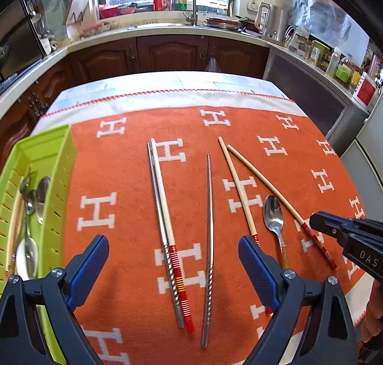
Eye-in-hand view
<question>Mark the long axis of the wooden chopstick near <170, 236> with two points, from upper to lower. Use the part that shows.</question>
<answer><151, 138> and <191, 333></answer>
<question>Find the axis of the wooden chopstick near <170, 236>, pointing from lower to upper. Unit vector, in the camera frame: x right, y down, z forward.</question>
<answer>(-0.25, -0.83, 0.50)</answer>
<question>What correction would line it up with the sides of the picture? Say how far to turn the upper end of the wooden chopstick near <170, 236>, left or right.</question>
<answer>turn it 11 degrees right</answer>
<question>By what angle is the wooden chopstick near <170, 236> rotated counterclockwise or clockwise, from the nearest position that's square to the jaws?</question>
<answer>15 degrees counterclockwise</answer>
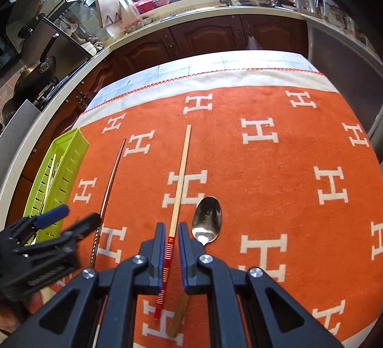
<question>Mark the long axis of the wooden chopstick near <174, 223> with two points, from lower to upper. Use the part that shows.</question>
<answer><156, 319> and <189, 124></answer>
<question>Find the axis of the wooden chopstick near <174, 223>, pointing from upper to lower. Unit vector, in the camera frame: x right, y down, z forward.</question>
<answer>(-0.11, 0.87, -0.47)</answer>
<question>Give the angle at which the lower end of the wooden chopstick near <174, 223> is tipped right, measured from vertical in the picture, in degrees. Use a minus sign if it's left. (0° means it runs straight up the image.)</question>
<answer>-10</answer>
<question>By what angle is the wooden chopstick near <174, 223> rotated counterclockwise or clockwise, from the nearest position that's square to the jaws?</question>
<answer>12 degrees clockwise</answer>
